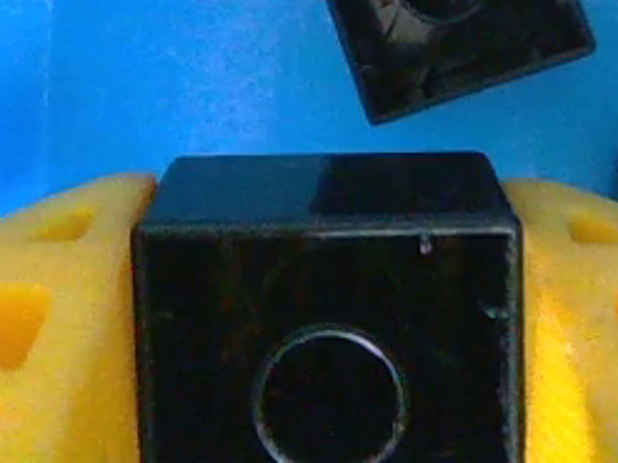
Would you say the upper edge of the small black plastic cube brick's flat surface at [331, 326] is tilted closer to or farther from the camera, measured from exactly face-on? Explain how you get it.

Normal (right, down, forward): (-0.04, 0.43, -0.90)
Result: closer

